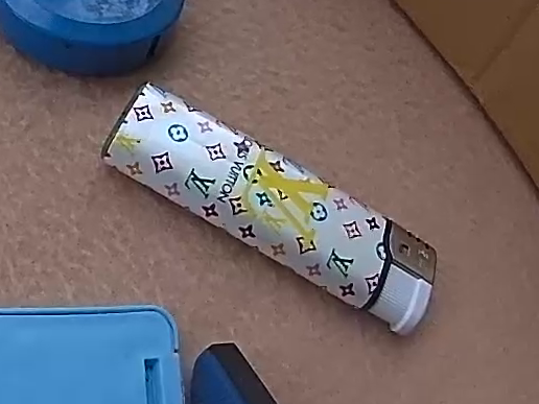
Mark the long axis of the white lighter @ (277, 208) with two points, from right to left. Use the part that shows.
(431, 301) and (118, 120)

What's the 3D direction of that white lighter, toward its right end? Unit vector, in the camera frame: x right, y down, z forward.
[0.86, 0.48, 0.15]

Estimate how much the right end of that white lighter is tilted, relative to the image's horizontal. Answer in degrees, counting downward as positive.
30

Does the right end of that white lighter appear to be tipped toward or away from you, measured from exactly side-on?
away from me

